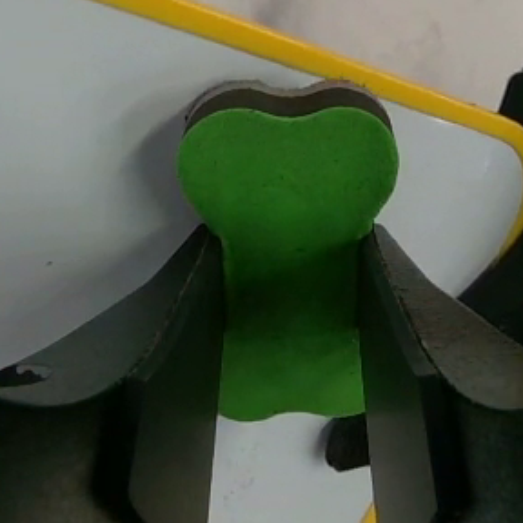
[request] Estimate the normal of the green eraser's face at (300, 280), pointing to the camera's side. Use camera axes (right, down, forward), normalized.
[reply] x=0.09, y=0.54, z=-0.83
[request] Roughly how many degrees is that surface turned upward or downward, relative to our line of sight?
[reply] 35° downward
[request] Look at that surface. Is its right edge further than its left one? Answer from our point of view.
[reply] Yes
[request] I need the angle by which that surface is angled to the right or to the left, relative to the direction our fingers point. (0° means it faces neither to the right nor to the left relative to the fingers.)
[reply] 9° to the right
